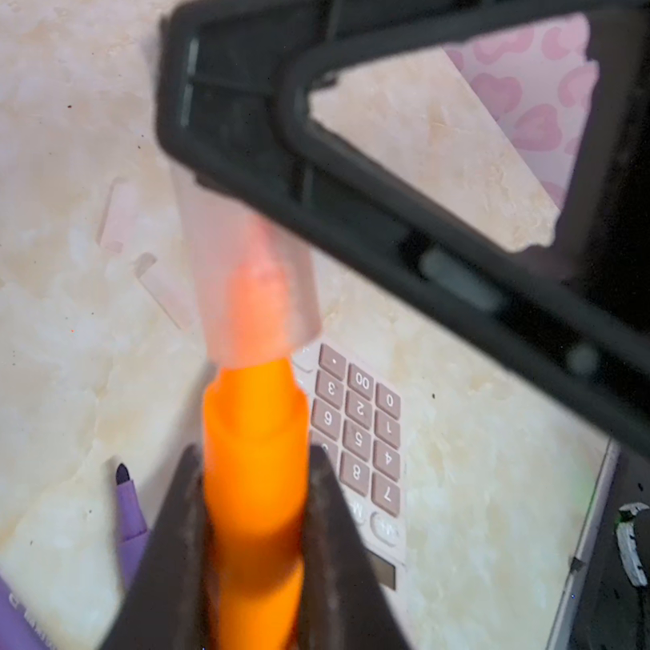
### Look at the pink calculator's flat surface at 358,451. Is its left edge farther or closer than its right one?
Closer

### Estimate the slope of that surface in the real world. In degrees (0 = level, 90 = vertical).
7°

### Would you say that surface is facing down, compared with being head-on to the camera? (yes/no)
No

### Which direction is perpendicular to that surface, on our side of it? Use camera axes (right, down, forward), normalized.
x=0.65, y=-0.41, z=-0.64

